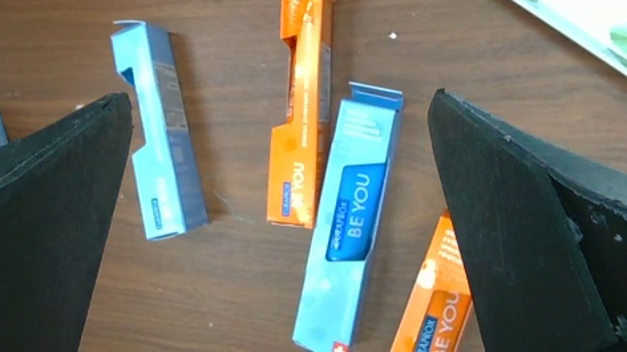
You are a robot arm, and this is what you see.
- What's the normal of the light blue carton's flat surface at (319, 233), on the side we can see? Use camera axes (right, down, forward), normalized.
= [-0.27, 0.07, -0.96]
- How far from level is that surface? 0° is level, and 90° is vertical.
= 1 deg.
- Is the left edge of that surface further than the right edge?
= Yep.
